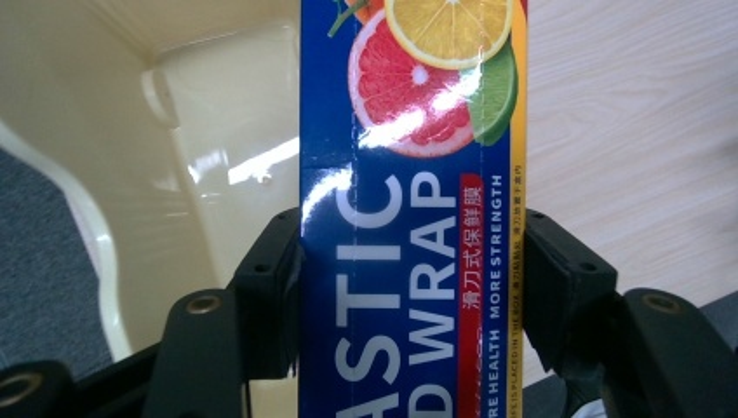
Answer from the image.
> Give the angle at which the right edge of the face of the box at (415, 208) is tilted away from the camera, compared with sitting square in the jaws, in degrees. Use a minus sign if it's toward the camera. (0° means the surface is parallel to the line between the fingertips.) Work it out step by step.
Normal (right, down, forward): x=0.00, y=-0.01, z=-1.00
Line between the fingertips: x=1.00, y=0.00, z=0.00
Result: 0
